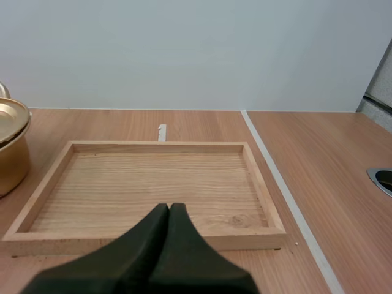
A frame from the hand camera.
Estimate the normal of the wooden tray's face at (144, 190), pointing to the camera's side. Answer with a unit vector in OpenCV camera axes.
(0.06, -0.81, -0.58)
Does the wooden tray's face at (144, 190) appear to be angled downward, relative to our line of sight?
No.
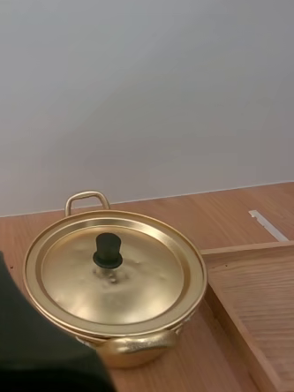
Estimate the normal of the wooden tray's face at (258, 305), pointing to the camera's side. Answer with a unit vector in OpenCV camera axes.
(0.04, -0.84, -0.54)
